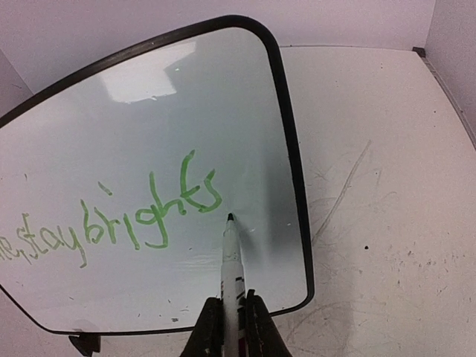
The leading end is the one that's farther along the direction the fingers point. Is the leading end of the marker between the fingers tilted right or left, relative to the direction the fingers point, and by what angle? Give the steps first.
Ends: upper 232,213; lower 234,356
Axis, lower to upper (right, down, forward): (-0.03, -0.37, 0.93)
Fingers: (-0.02, -0.43, 0.90)
Result: 0°.
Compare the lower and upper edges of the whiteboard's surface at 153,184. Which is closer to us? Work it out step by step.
Normal (right, down, forward): (0.06, 0.43, -0.90)
Result: Upper.
